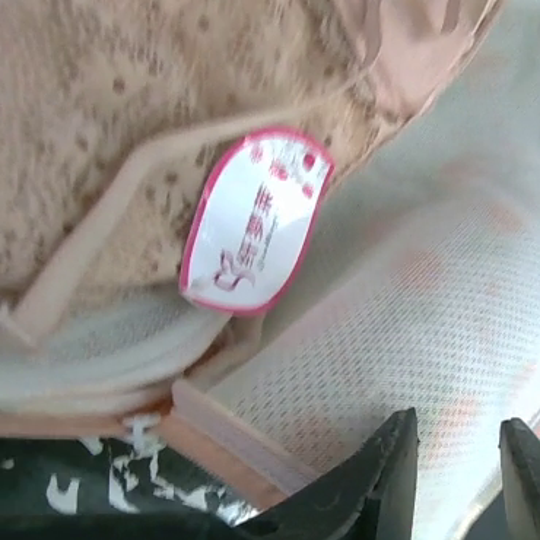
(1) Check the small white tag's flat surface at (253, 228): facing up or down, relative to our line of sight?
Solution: Down
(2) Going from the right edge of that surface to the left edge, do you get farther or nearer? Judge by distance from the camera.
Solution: Nearer
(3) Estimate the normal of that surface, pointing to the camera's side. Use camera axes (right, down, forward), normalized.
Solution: (0.70, 0.17, -0.69)
